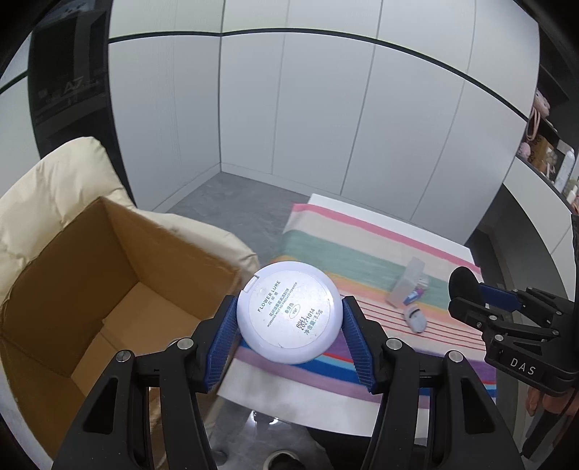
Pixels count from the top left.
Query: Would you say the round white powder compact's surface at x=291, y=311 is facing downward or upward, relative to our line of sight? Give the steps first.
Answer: Normal (right, down, forward): (-0.02, -0.57, -0.82)
Result: Upward.
